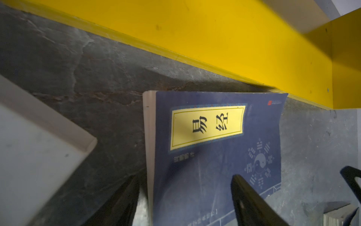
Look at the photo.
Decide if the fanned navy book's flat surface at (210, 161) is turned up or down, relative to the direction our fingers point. Up
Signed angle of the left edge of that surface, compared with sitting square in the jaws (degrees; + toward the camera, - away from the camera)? 28
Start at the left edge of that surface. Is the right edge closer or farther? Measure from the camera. Farther
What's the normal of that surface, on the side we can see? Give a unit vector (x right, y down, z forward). (0.46, 0.06, -0.89)
